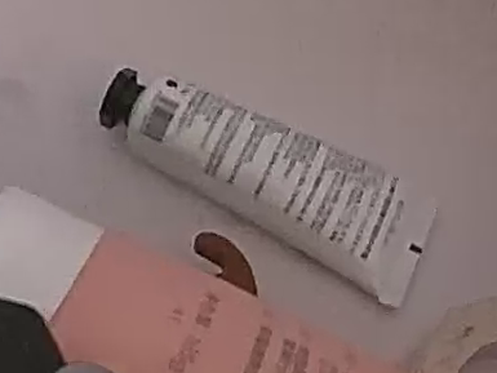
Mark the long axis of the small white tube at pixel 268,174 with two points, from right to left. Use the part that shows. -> 425,257 and 107,93
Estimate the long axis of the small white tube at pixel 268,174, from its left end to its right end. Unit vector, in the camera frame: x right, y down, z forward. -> x=0.89, y=0.45, z=-0.05
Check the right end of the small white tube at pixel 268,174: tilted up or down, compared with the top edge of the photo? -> down
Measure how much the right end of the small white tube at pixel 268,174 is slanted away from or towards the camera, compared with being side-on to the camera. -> towards the camera by 2 degrees
